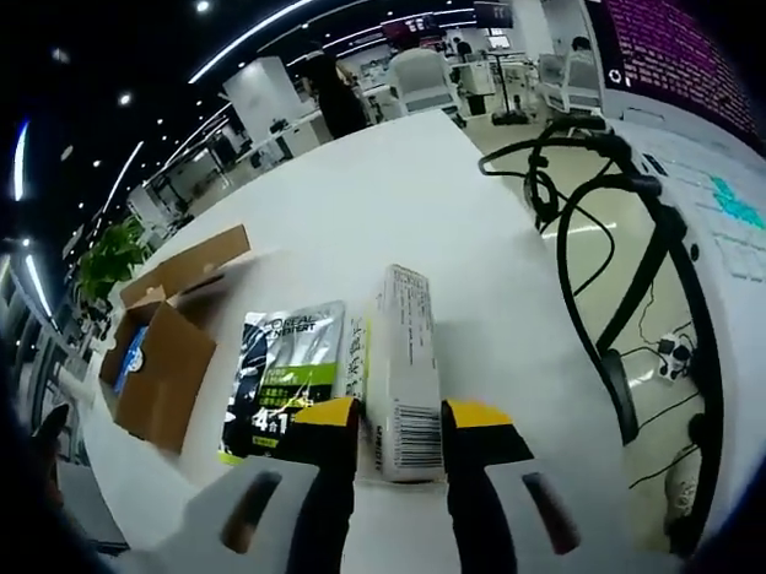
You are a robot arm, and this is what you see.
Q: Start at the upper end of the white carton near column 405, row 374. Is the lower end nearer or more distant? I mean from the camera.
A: Nearer
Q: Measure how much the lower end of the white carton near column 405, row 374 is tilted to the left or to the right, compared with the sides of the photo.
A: 1° to the right
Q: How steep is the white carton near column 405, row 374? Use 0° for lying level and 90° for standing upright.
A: 2°
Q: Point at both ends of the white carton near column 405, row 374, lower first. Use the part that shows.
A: column 407, row 482 and column 401, row 264
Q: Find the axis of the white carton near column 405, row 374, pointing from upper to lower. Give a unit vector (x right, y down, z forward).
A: [-0.03, 0.72, -0.69]
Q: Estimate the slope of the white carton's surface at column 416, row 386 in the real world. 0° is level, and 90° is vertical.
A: 41°
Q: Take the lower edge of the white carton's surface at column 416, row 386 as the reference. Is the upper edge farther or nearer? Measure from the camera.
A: Farther
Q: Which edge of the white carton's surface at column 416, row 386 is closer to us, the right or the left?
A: The left edge
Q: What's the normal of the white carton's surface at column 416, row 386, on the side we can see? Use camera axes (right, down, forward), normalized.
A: [0.35, -0.63, -0.69]
